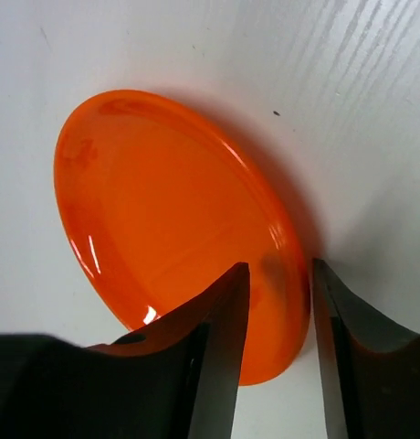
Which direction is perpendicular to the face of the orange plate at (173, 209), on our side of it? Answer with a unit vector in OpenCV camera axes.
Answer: x=-0.60, y=0.42, z=-0.68
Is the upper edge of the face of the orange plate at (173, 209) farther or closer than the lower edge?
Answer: Closer
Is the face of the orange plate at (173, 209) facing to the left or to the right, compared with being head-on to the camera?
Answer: To the left
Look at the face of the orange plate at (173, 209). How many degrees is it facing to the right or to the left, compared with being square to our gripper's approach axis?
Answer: 27 degrees to the left
